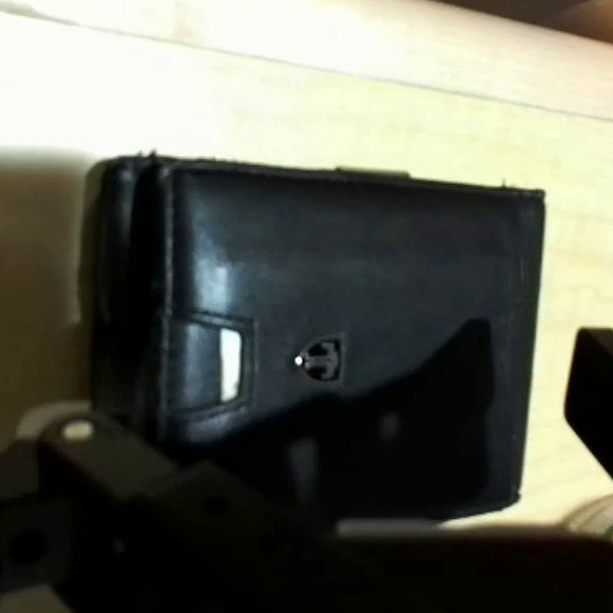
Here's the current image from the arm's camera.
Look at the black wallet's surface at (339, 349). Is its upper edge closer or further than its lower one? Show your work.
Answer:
Normal (right, down, forward): x=0.56, y=0.16, z=-0.81
Result: closer
